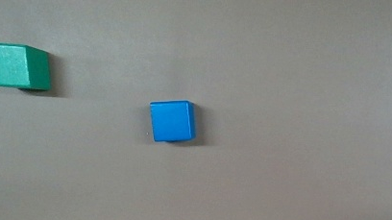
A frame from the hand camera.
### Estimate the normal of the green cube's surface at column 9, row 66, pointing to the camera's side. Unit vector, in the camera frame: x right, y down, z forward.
[-0.14, -0.02, -0.99]

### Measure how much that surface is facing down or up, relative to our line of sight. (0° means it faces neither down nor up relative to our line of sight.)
4 deg up.

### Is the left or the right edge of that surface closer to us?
The right edge.

